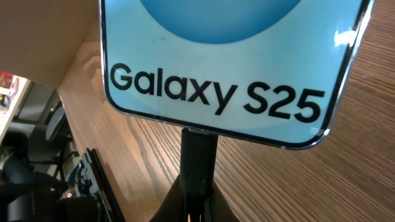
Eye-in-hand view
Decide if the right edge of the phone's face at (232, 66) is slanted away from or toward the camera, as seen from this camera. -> toward
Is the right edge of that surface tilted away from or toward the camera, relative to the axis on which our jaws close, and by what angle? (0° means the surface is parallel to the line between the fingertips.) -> 18° toward
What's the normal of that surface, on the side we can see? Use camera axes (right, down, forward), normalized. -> [-0.30, 0.23, -0.92]
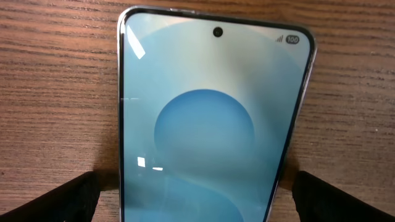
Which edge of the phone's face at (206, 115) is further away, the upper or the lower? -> lower
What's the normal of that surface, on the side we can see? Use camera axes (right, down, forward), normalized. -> [0.00, 0.28, -0.96]
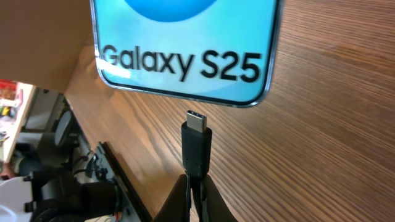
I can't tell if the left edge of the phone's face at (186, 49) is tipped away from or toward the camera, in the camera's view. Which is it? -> away
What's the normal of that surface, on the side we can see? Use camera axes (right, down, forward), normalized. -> [-0.40, 0.23, -0.89]
